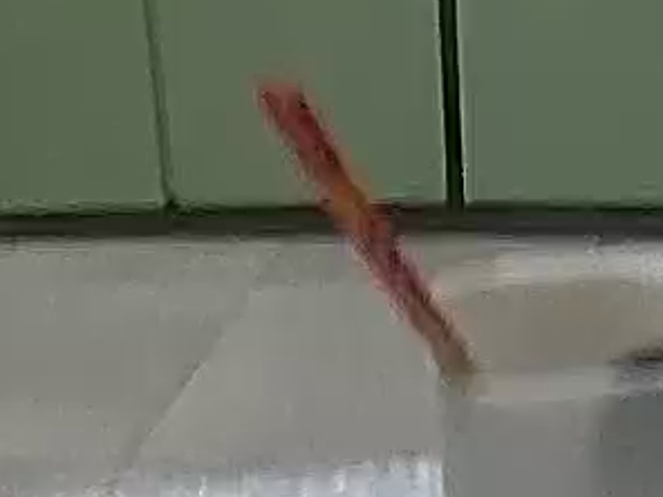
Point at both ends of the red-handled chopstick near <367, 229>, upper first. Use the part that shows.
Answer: <267, 80> and <468, 377>
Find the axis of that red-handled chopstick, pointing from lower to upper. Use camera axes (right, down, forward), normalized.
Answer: (-0.49, -0.68, -0.55)
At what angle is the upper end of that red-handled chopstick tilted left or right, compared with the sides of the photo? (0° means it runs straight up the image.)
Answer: left by 34°
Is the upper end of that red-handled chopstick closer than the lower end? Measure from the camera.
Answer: yes
